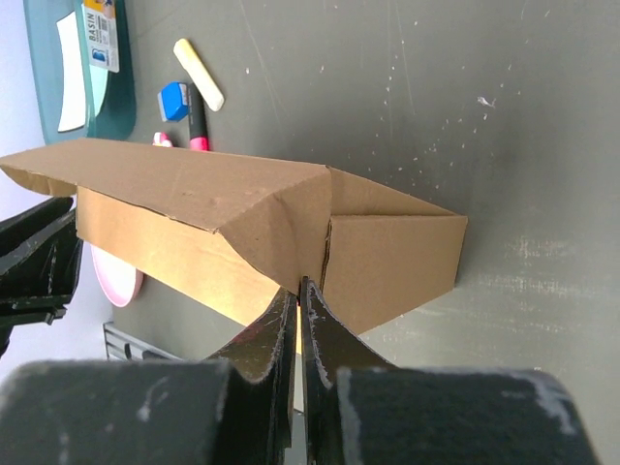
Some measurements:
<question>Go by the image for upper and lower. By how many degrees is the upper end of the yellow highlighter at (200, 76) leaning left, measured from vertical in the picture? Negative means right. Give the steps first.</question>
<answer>Ends: upper (176, 41); lower (221, 108)
Result: 34</answer>
